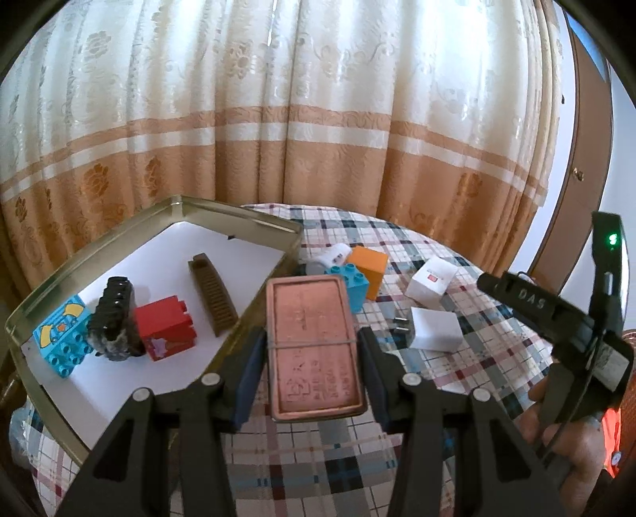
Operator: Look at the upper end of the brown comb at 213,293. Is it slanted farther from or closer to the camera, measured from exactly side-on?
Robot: farther from the camera
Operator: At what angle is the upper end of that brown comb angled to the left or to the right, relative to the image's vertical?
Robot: 23° to the left
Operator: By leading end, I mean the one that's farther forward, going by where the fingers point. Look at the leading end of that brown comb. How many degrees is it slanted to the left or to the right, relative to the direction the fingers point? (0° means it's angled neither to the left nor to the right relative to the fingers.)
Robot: 36° to the left
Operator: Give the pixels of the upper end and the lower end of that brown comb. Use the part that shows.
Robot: 198,254 and 230,331
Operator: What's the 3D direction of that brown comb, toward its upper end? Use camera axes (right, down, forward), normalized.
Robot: (-0.56, -0.56, 0.62)
